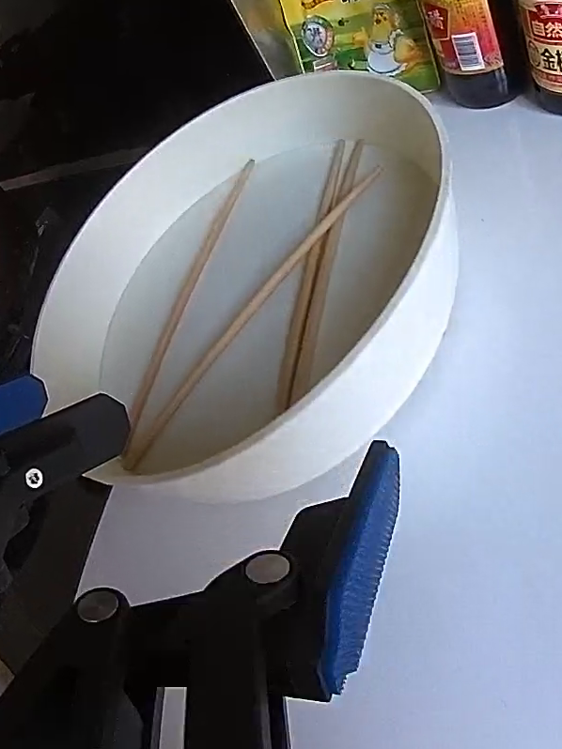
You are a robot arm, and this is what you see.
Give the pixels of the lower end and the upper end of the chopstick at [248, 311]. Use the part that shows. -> [130, 464] and [379, 167]
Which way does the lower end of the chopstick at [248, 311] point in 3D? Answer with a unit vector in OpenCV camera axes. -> x=-0.64, y=0.77, z=0.04
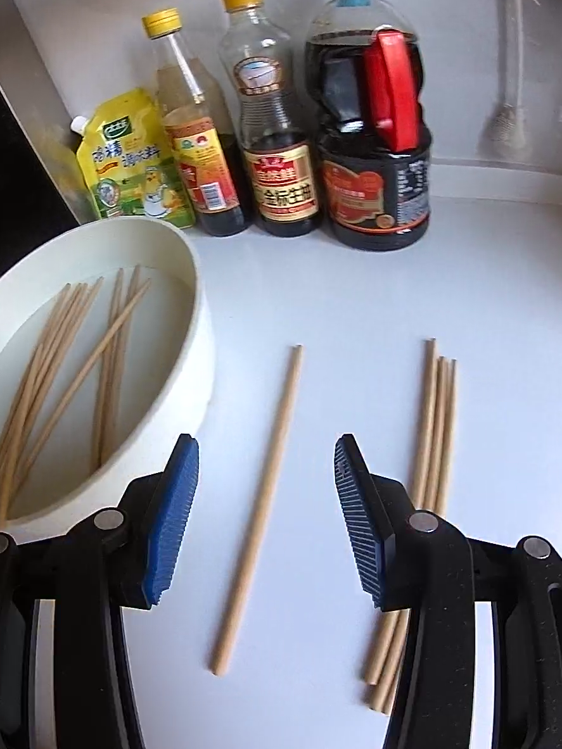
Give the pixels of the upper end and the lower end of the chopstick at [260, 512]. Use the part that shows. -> [300, 345] and [217, 675]
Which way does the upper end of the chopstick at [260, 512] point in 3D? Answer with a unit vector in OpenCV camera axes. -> x=0.21, y=-0.85, z=0.49
